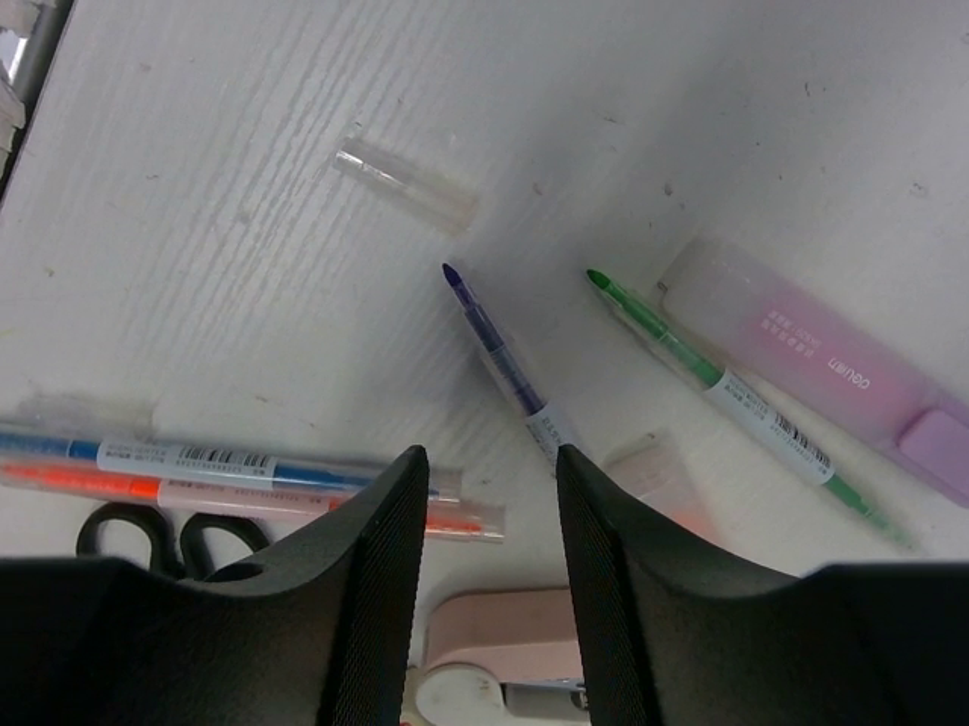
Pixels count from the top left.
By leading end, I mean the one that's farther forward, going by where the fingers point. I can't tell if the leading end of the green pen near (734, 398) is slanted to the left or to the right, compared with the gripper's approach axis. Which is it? left
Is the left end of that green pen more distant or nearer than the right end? nearer
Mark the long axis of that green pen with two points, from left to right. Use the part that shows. (586, 271) and (912, 551)
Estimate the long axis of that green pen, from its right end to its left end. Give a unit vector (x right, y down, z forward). [-0.78, -0.58, -0.23]
